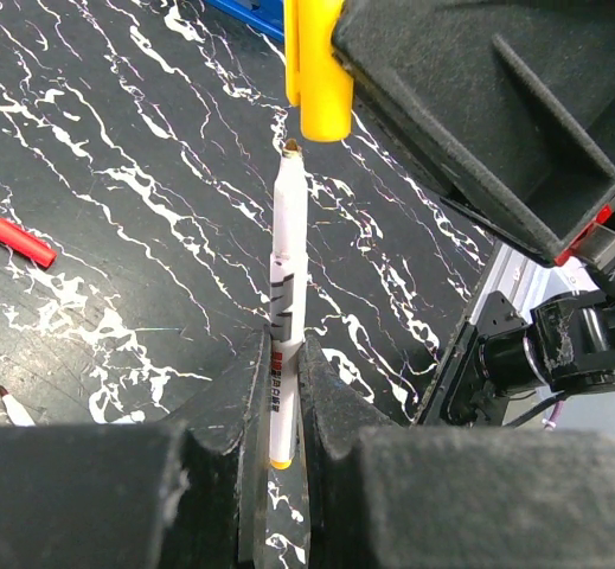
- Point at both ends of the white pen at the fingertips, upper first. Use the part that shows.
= (293,139) and (281,468)
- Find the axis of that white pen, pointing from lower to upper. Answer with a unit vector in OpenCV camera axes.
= (0.05, -0.83, -0.56)
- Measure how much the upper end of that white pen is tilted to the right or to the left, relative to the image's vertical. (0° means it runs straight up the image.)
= 2° right
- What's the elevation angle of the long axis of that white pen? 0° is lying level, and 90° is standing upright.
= 48°
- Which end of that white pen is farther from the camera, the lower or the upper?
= lower
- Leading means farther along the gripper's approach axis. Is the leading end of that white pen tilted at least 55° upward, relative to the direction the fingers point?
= yep
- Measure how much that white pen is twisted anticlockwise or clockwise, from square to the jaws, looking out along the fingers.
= 2° clockwise
